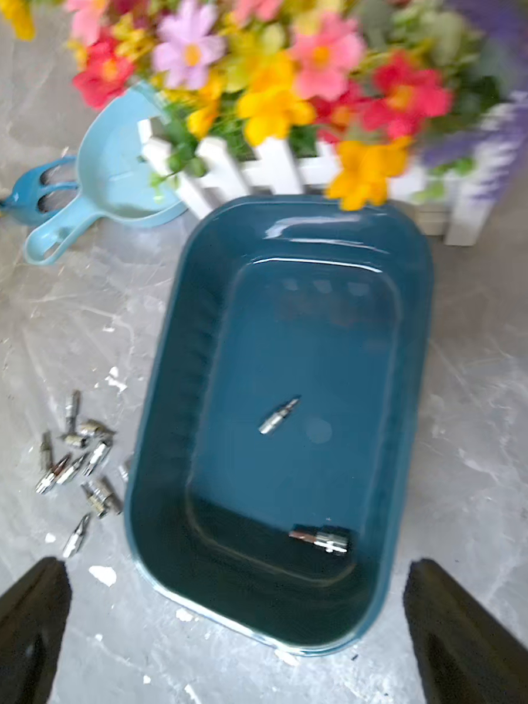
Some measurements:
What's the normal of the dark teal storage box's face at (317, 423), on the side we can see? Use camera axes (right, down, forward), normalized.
(-0.28, -0.20, -0.94)
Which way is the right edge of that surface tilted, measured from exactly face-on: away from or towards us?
towards us
